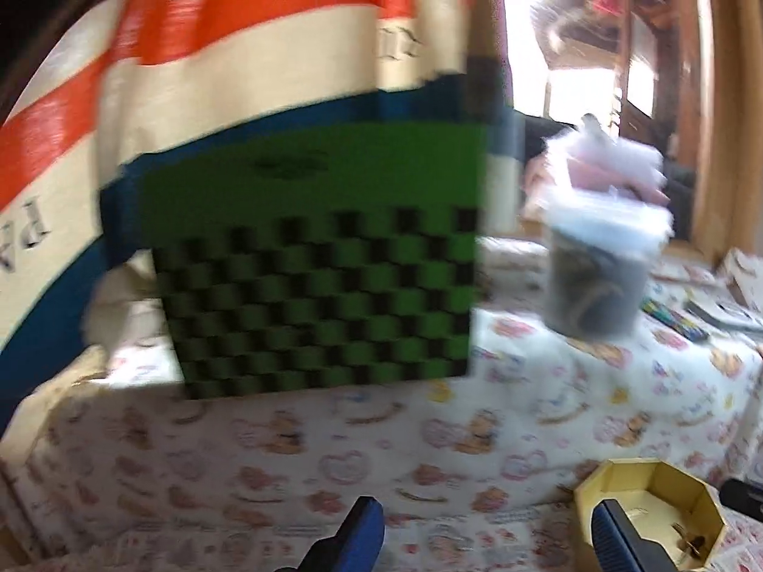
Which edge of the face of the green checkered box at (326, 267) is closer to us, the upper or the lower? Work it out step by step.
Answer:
Normal (right, down, forward): [-0.02, 0.31, -0.95]
Result: upper
